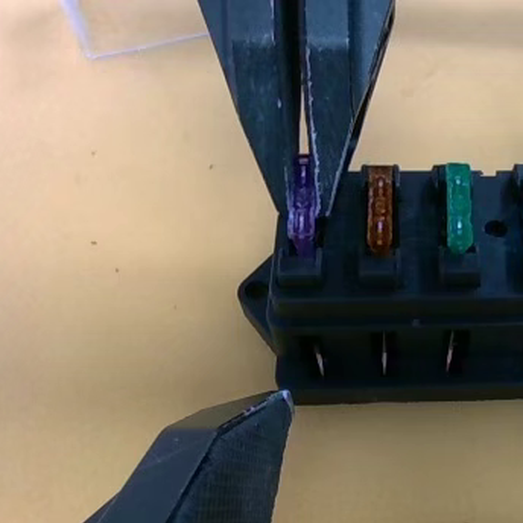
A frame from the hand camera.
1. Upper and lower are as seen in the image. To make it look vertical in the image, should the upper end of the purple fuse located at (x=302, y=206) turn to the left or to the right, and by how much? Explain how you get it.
Ends: upper (x=302, y=155); lower (x=301, y=255)
Result: 0°
